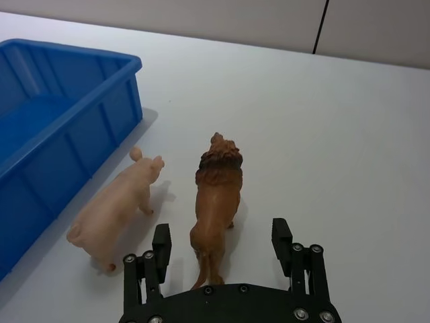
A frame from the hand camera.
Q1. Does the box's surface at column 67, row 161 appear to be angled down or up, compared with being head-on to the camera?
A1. Down.

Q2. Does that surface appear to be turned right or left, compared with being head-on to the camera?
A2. Right.

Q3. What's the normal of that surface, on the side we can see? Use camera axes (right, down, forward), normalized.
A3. [0.95, 0.28, -0.15]

